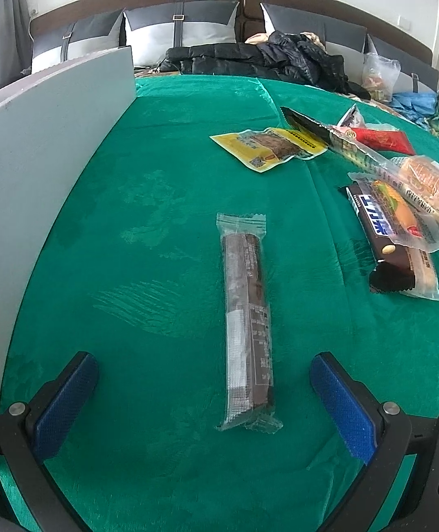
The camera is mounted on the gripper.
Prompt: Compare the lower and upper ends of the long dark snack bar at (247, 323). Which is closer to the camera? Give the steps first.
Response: Ends: upper (237, 212); lower (251, 434)
Axis, lower to upper (right, down, forward): x=-0.01, y=-0.79, z=0.61
Result: The lower end

